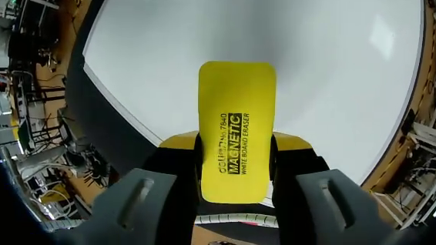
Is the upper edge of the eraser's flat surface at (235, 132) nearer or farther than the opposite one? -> nearer
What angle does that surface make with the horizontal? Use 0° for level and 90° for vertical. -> 7 deg
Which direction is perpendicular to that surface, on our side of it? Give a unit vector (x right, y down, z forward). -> x=-0.11, y=0.24, z=-0.97
